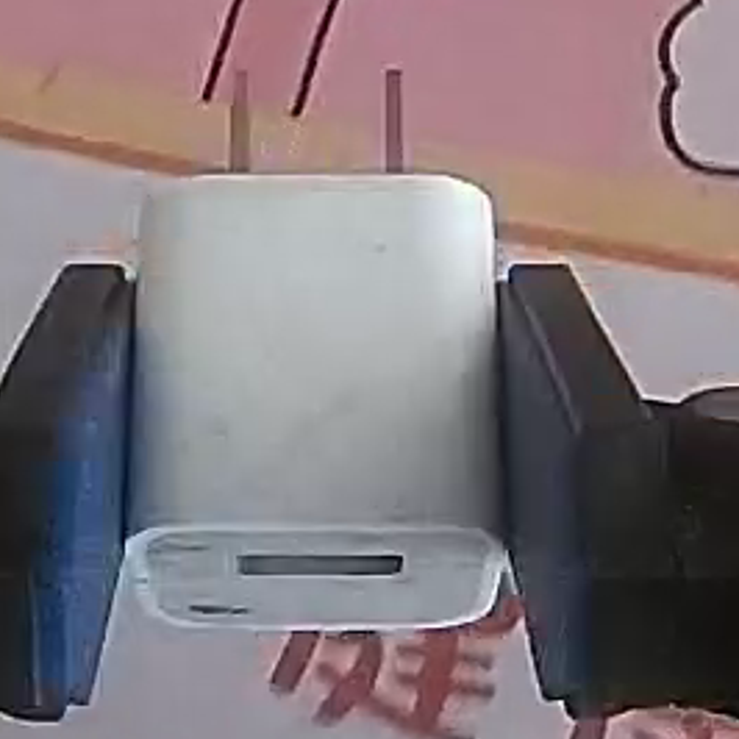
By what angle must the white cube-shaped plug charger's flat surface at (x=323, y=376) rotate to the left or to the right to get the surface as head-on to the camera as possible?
0°

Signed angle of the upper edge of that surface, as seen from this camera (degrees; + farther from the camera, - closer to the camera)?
23

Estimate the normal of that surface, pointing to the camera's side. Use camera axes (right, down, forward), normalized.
(0.02, -0.39, -0.92)

